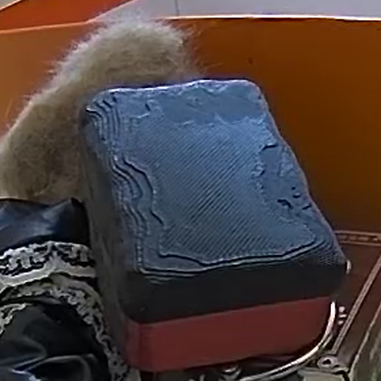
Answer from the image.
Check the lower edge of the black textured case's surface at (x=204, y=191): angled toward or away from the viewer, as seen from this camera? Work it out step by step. Normal (right, down, forward): (0.11, -0.73, -0.67)
Result: Toward the viewer.
